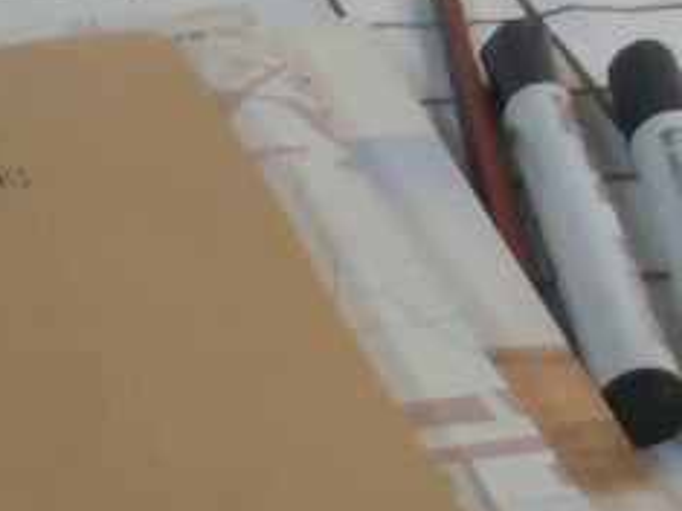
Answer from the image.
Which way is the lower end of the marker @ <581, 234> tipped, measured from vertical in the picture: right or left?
Right

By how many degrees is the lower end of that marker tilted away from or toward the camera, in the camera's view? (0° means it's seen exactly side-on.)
55 degrees toward the camera

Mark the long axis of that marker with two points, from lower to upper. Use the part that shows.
<657, 443> and <505, 25>

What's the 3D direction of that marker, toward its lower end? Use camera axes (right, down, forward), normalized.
x=0.11, y=0.55, z=-0.83

